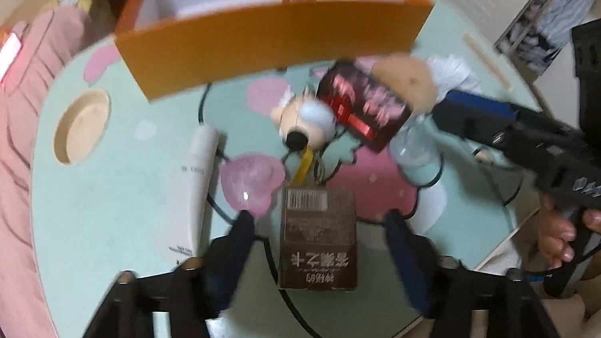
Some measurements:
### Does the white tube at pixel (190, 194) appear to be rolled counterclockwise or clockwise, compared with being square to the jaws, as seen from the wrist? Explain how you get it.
Ends: upper (209, 125); lower (178, 264)
Axis, lower to upper (right, down, forward): (0.18, -0.96, 0.22)
Fingers: (0.07, -0.34, 0.94)
Result: Clockwise

